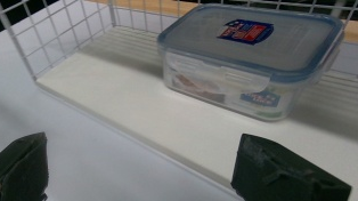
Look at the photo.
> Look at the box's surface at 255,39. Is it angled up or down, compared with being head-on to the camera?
Up.
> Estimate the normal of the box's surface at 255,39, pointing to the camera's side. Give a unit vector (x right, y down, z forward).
x=-0.03, y=-0.75, z=-0.66
